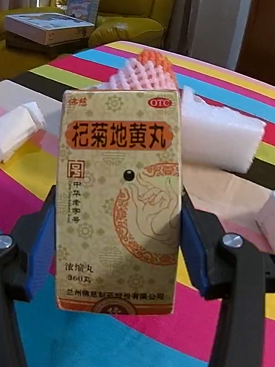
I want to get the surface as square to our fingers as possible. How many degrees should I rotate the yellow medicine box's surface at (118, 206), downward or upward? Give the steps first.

Normal (right, down, forward): x=0.00, y=0.00, z=-1.00
Fingers: x=-0.07, y=-0.46, z=0.89
Result: Turn it down by 27°

